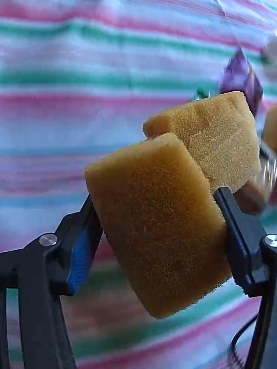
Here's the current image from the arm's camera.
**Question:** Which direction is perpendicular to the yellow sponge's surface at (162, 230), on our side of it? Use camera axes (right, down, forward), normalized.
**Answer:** [-0.01, 0.05, -1.00]

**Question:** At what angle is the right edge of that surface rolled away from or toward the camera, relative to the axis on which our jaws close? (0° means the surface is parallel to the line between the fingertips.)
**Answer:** Away from the camera by 3 degrees

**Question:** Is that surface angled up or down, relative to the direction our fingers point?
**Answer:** Up

